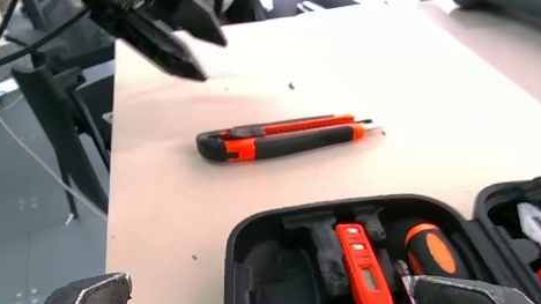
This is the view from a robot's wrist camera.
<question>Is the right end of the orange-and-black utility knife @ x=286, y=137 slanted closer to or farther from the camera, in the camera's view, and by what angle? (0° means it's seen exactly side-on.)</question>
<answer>18° farther from the camera</answer>
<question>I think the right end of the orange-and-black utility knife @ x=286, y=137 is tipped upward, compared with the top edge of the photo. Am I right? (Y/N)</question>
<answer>Y</answer>
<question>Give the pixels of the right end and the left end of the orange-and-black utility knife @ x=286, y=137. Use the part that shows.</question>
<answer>x=380, y=122 and x=197, y=151</answer>
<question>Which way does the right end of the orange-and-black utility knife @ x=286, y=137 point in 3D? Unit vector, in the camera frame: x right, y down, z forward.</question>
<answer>x=0.96, y=-0.14, z=0.26</answer>
